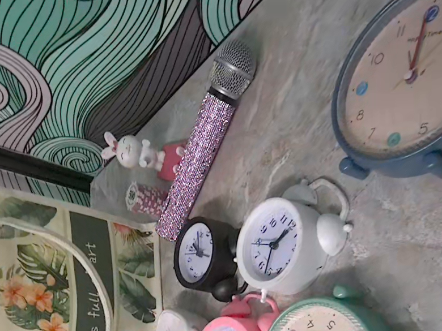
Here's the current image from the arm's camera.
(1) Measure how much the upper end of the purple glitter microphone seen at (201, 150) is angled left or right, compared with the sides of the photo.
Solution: 22 degrees right
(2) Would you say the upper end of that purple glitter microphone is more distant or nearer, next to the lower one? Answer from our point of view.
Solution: nearer
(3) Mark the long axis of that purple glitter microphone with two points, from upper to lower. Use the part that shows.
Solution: (244, 44) and (165, 238)
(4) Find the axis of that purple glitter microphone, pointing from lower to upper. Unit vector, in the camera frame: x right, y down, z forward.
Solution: (0.43, -0.89, -0.18)
